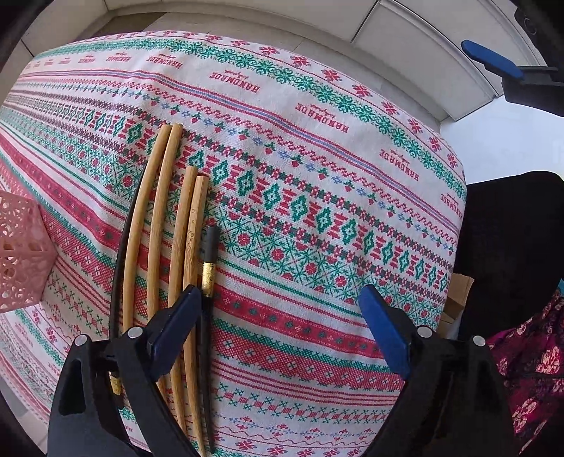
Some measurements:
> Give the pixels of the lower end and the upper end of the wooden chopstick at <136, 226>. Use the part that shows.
<128, 332> and <167, 124>
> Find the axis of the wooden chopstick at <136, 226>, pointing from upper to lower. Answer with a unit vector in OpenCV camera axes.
(-0.18, 0.98, -0.10)
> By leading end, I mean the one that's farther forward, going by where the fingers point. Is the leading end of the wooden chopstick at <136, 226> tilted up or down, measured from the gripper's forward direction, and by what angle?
70 deg up
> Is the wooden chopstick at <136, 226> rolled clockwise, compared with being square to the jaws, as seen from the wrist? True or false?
true
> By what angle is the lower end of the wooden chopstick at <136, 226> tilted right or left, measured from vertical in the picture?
11 deg left
